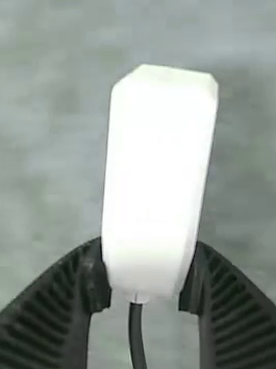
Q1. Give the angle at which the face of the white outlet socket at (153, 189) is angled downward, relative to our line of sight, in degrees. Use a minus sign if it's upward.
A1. 19

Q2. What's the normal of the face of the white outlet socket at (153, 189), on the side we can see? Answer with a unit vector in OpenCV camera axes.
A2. x=-0.09, y=0.31, z=-0.95

